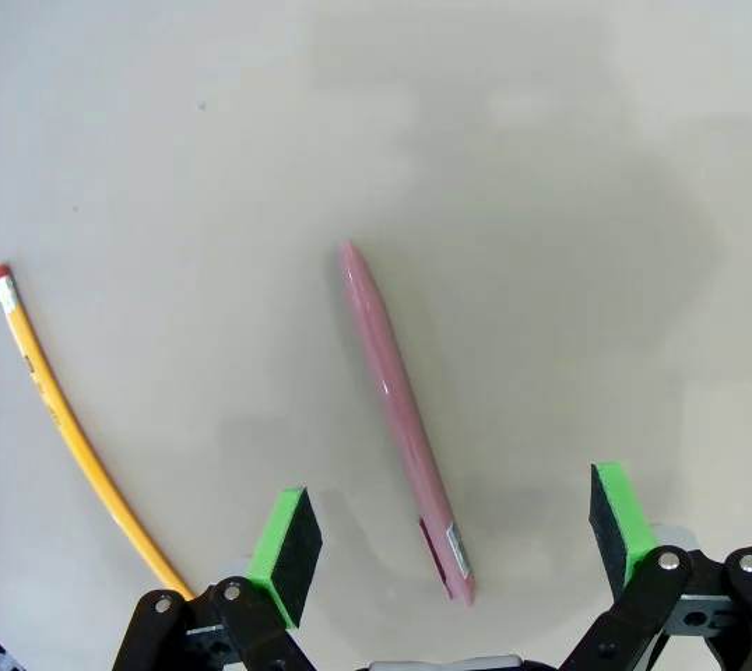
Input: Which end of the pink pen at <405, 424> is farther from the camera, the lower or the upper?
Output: the lower end
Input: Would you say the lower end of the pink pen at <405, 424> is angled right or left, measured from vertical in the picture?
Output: right
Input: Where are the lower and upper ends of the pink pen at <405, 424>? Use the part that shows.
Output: <467, 604> and <349, 241>
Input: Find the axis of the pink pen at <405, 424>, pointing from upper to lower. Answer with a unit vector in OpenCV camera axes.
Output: x=0.28, y=0.91, z=0.30
